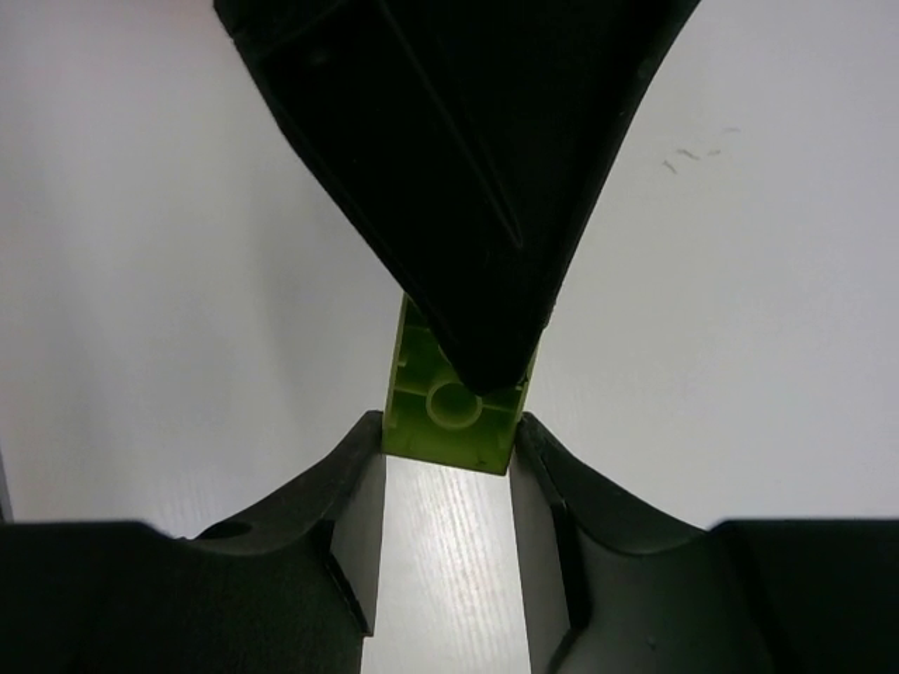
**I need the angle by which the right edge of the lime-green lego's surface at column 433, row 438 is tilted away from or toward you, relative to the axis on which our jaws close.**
6 degrees away

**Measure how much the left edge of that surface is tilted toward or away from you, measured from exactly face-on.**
5 degrees toward

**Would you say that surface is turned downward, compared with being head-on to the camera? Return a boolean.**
true

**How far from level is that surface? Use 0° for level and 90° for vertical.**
22 degrees

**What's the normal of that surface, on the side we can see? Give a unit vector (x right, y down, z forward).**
(0.10, 0.34, -0.94)

